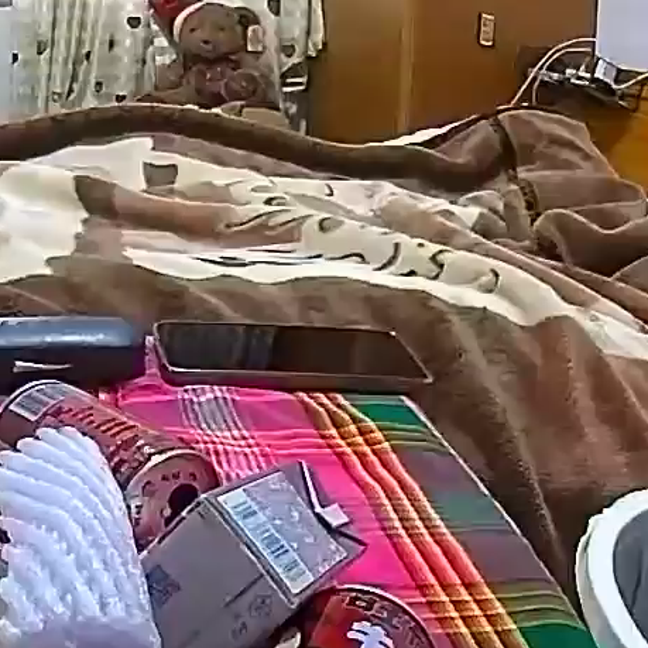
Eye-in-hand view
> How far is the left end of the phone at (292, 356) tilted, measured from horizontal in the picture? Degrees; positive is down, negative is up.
-3
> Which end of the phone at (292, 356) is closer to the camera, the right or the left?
left
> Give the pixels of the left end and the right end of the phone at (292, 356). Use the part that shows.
(154, 350) and (430, 367)
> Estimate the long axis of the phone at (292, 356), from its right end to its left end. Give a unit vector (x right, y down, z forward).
(-0.97, -0.05, -0.25)
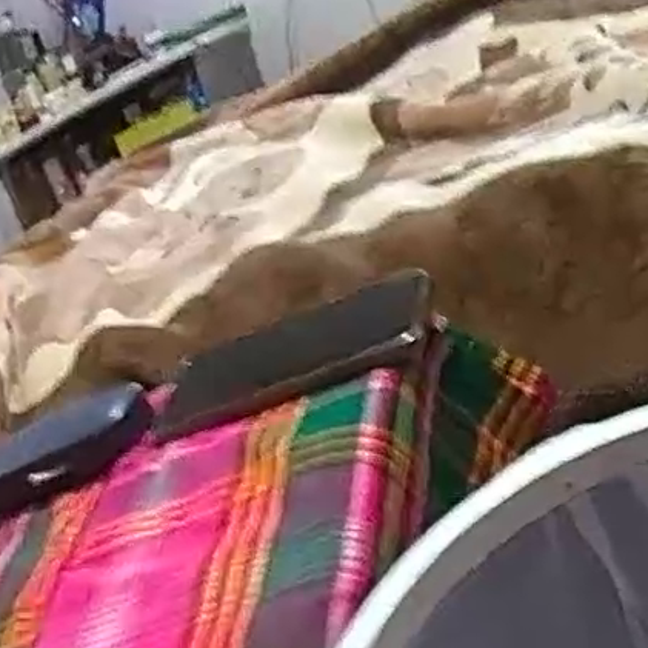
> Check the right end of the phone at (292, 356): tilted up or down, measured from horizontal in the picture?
up
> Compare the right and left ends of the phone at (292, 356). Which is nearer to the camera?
right
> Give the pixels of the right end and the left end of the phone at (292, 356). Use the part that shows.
(437, 302) and (149, 416)
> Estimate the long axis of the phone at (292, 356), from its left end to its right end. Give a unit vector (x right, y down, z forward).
(0.89, -0.31, -0.32)
